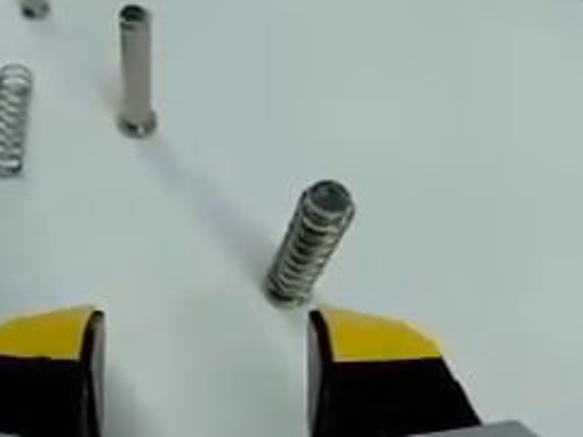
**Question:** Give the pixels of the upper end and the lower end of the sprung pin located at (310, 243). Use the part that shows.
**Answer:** (338, 182) and (279, 304)

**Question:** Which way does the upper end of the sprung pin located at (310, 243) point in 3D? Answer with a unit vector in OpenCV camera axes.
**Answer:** [0.22, -0.57, -0.79]

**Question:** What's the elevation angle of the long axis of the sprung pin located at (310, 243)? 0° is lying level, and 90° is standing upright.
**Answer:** 87°

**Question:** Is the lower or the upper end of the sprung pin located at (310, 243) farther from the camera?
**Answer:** lower

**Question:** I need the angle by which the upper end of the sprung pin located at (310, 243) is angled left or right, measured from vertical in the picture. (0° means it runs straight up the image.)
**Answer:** right by 26°

